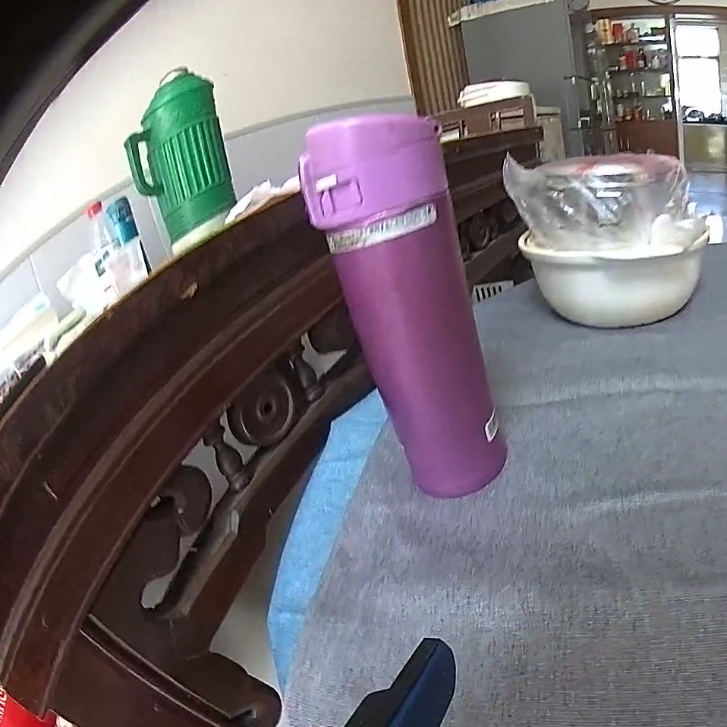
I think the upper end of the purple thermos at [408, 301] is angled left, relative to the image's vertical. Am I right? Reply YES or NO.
YES

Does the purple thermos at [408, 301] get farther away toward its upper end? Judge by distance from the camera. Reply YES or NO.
NO

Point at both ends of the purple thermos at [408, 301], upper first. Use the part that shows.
[365, 108] and [471, 494]

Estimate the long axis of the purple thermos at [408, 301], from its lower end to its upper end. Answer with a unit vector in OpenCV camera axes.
x=-0.36, y=-0.83, z=-0.43

